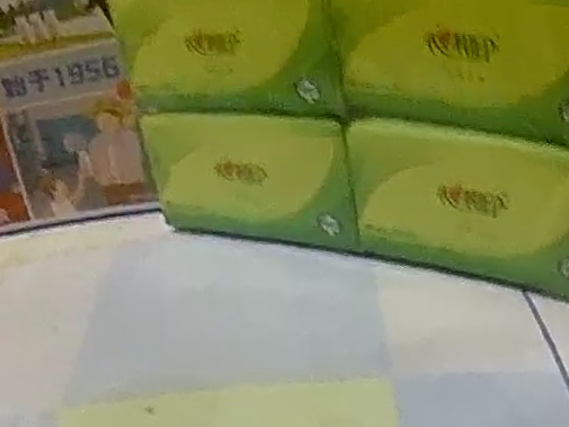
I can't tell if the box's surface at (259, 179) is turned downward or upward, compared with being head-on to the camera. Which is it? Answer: Down.
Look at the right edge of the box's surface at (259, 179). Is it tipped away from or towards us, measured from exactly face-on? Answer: Towards.
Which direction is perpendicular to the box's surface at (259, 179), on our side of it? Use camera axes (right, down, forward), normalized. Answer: [-0.51, 0.39, -0.77]
